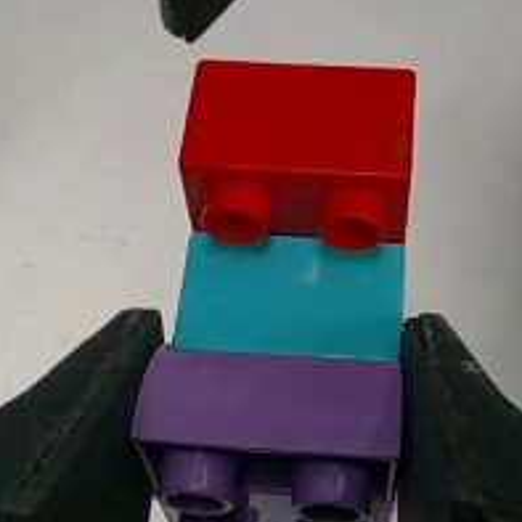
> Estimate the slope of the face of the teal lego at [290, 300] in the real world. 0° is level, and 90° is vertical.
26 degrees
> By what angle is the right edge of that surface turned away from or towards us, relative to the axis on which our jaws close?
2 degrees towards
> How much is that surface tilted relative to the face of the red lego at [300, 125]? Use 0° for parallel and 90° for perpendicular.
5 degrees
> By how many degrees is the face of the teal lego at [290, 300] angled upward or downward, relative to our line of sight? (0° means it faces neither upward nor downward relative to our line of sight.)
21 degrees up
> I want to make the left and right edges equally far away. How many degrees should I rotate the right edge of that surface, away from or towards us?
turn it 3 degrees away from us
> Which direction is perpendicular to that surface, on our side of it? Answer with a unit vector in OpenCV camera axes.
(-0.07, -0.39, -0.92)
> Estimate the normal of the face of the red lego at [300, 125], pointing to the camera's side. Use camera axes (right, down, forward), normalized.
(-0.06, -0.47, -0.88)
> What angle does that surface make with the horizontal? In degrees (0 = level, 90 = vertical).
26 degrees
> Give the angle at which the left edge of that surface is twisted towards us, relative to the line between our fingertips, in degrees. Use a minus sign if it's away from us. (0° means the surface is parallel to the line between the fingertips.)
-2
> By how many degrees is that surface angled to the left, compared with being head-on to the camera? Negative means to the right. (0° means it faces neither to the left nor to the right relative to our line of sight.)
2
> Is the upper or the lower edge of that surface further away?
upper
